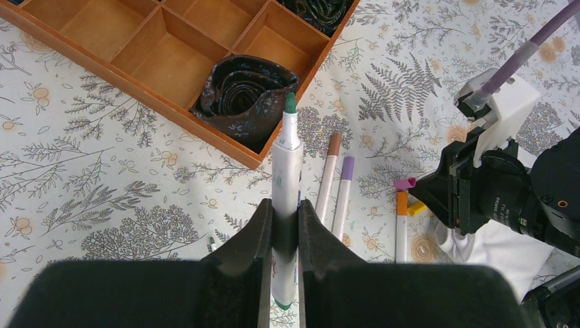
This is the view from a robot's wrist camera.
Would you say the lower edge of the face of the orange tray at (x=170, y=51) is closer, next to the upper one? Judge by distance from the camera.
Yes
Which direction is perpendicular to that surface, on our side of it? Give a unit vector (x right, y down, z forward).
(0.26, -0.19, -0.95)
